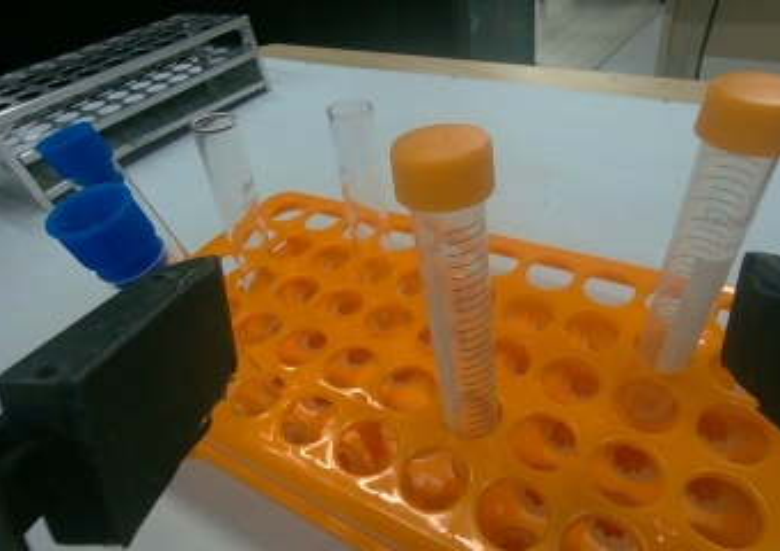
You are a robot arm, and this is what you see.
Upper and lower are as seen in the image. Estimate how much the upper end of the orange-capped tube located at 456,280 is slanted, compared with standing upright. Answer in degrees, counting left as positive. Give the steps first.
Ends: upper 439,125; lower 473,437
Axis, lower to upper (right, down, forward): [-0.16, -0.79, -0.59]
Up: [-0.18, -0.75, -0.64]
Result: -1

